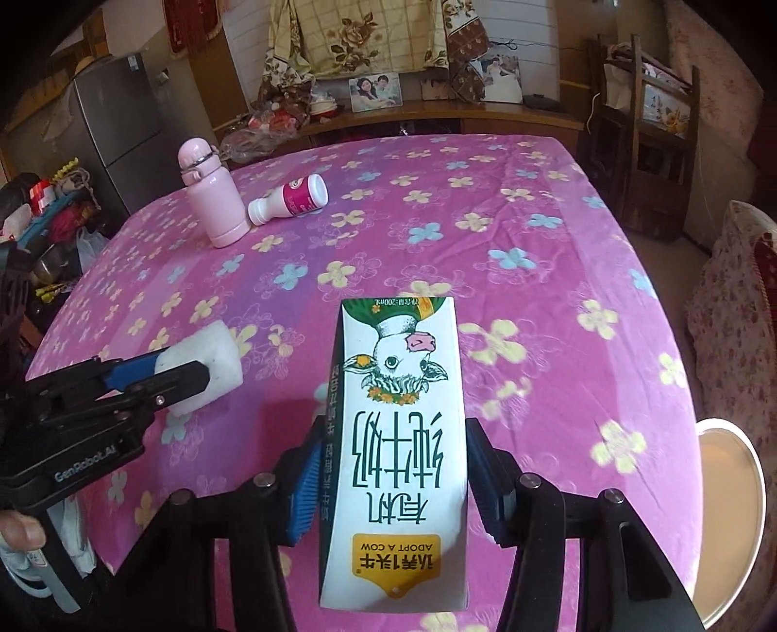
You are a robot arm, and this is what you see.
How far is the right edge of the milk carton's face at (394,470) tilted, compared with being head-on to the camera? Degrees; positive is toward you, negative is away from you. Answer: 1
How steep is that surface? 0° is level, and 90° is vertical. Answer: 10 degrees
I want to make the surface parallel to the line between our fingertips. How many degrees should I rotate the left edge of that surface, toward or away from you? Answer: turn it toward me by 1 degree
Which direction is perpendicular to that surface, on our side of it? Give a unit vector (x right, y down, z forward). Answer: (-0.04, -0.59, -0.81)
